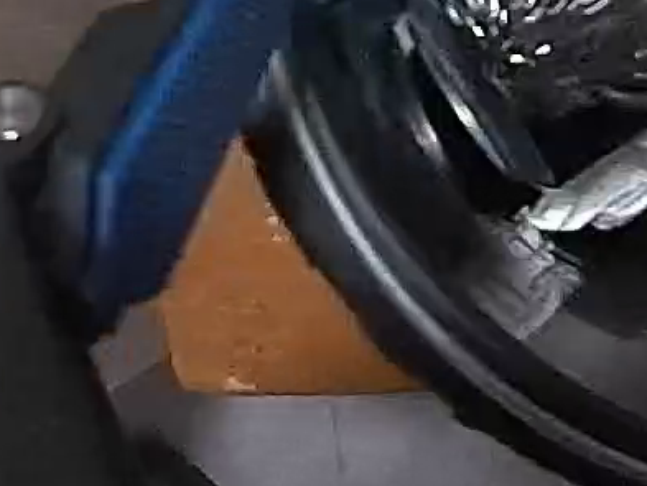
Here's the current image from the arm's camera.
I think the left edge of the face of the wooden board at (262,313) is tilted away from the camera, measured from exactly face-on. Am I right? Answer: yes
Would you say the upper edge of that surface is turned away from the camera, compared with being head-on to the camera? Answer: no
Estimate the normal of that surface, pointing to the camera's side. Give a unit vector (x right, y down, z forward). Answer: [-0.13, 0.14, -0.98]
